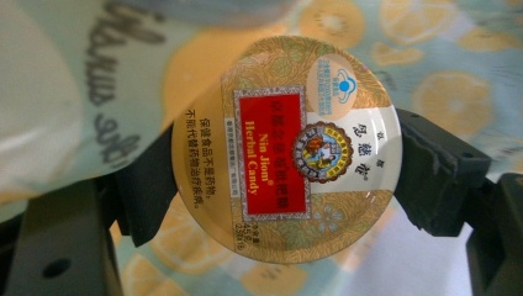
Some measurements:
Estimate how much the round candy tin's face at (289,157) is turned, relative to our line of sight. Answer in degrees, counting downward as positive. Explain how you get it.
Normal (right, down, forward): x=-0.05, y=0.06, z=-1.00
Result: 5
